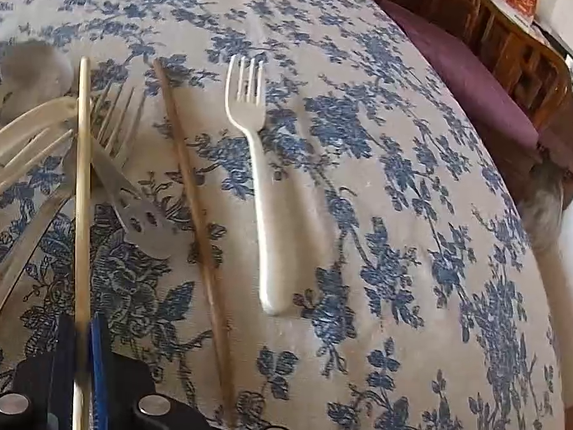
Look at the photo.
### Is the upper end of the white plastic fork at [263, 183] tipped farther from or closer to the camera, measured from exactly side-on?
Farther.

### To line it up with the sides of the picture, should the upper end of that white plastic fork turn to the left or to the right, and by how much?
Turn it 11° right.

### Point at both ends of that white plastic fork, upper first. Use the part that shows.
[232, 55] and [281, 314]

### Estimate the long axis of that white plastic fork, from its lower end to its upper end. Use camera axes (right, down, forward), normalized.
x=-0.16, y=-0.77, z=0.61

